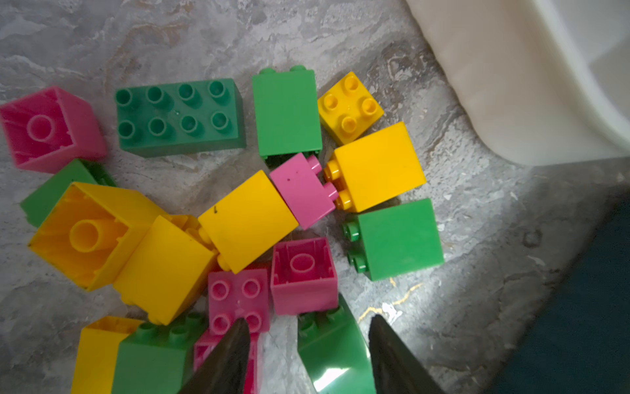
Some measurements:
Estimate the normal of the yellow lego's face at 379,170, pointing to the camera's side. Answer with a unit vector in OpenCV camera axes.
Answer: (0.07, -0.03, -1.00)
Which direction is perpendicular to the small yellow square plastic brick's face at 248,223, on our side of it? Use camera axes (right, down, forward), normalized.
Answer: (0.06, -0.04, -1.00)
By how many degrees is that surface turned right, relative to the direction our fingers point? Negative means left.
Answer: 1
